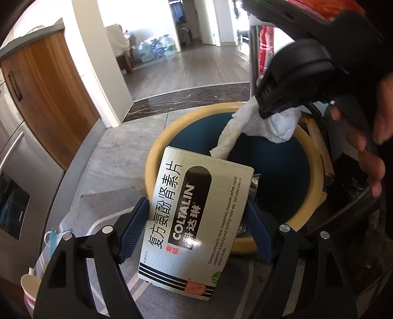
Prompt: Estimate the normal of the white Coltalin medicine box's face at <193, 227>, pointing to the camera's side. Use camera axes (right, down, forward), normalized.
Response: [-0.12, -0.27, -0.96]

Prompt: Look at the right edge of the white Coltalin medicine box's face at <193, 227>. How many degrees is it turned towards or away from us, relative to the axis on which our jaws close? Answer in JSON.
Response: {"direction": "towards", "degrees": 8}

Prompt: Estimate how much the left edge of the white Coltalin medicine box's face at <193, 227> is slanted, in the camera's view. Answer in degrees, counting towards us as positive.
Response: -8

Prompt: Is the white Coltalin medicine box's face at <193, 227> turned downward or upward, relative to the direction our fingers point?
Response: up

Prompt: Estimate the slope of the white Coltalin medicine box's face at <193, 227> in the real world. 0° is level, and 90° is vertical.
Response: 25 deg

